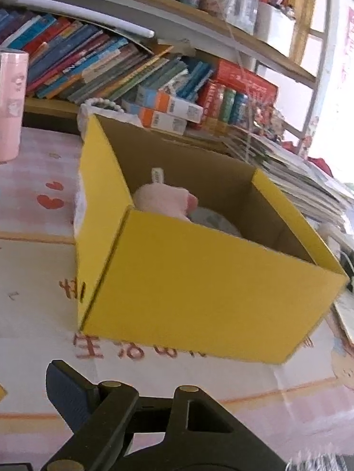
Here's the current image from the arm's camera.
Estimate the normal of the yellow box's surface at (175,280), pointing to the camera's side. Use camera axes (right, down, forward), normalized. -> [0.25, 0.57, -0.78]
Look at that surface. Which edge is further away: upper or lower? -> the lower edge
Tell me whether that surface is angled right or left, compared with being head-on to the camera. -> right
